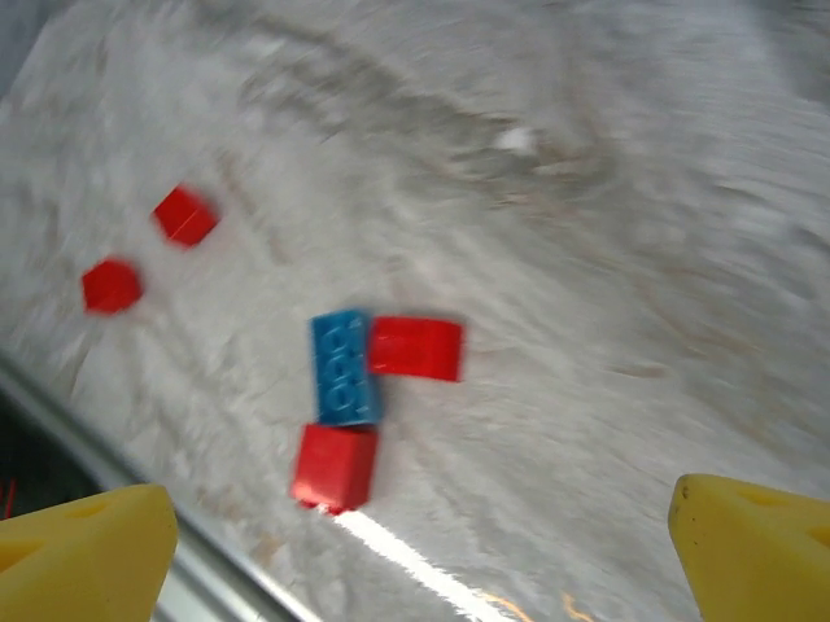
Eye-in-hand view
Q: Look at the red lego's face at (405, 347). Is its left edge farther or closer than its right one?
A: farther
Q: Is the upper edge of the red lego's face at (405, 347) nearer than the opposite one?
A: nope
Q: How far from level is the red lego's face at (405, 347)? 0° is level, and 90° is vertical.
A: 1°
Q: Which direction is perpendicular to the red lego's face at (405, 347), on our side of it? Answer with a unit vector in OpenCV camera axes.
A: [-0.34, -0.21, -0.92]
